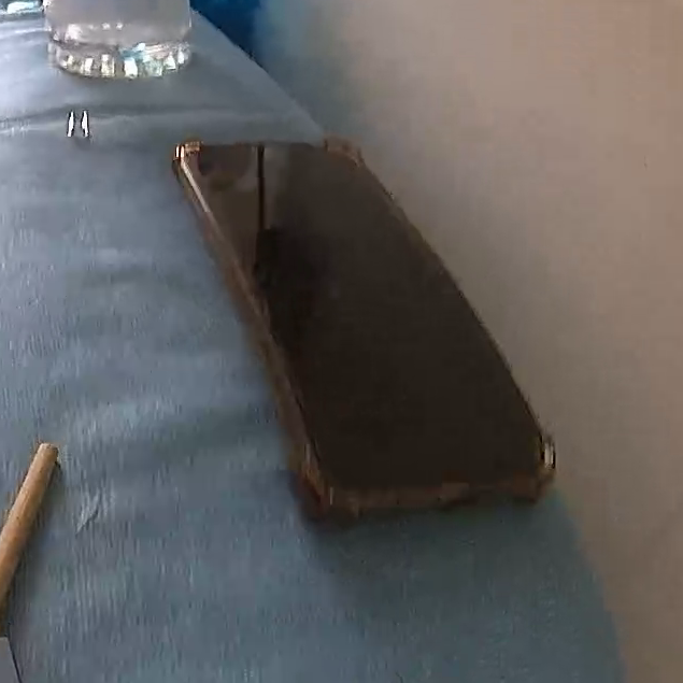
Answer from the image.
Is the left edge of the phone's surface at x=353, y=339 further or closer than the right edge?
closer
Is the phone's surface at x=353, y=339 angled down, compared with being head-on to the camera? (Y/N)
N
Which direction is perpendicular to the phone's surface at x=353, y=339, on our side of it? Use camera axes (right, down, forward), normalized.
[0.23, -0.71, -0.66]
